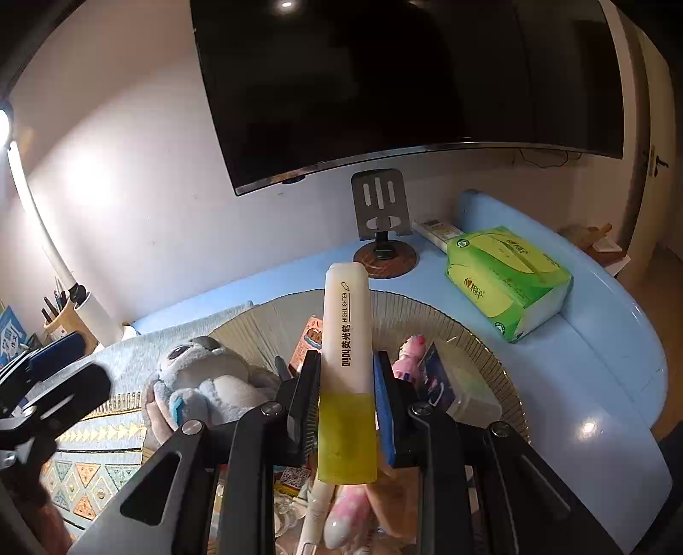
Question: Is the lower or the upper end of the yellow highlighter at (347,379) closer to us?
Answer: lower

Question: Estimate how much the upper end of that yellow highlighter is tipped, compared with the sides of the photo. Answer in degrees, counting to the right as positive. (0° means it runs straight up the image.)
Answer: 0

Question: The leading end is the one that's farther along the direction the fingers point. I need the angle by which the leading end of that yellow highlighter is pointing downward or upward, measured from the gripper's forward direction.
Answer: 44 degrees up

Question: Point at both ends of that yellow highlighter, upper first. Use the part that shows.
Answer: (346,261) and (348,495)

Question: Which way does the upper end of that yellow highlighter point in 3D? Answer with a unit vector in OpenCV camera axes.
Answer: [0.01, -0.82, 0.57]

